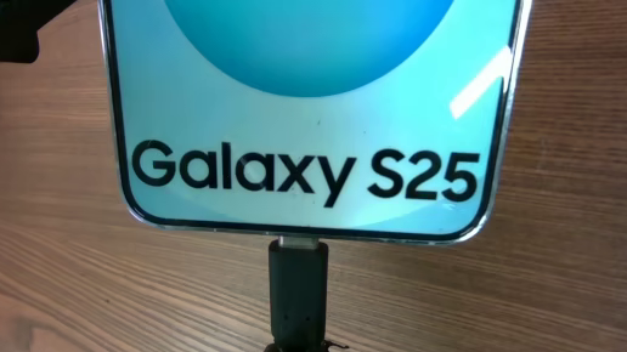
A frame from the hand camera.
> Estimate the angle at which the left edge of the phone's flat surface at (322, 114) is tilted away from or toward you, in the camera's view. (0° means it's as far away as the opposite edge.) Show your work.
Normal (right, down, forward): [-0.09, 0.18, -0.98]
Result: 4° away
